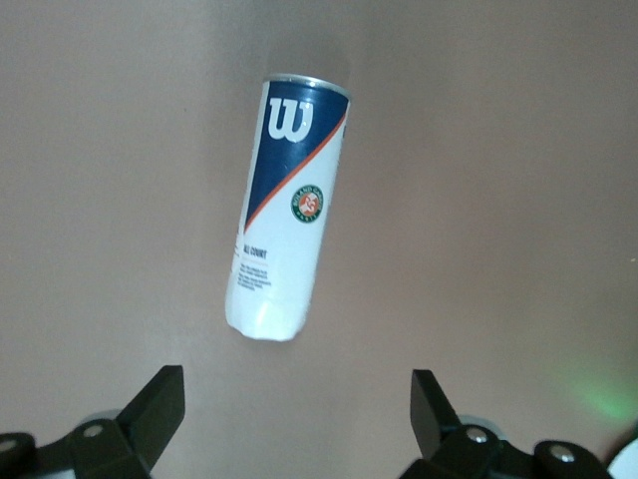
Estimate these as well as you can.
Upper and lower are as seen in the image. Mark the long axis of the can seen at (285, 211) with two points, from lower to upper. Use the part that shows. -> (259, 339) and (312, 77)
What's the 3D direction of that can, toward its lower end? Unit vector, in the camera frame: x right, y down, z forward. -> x=-0.21, y=0.97, z=0.13
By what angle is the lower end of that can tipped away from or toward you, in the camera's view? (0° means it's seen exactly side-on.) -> away by 5°
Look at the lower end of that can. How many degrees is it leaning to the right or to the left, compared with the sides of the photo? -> left by 11°
